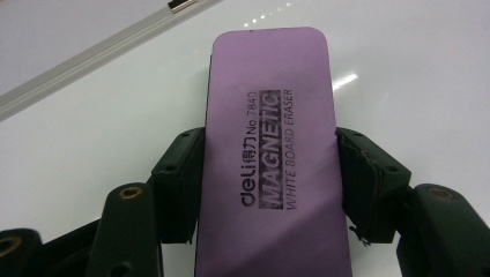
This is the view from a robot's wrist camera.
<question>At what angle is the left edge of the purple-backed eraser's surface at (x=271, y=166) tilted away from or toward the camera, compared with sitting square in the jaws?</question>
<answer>away by 4°</answer>
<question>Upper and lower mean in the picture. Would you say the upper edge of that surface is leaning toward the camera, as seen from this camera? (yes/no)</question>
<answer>no</answer>
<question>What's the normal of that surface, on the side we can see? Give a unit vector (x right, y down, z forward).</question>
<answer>x=-0.08, y=-0.31, z=-0.95</answer>
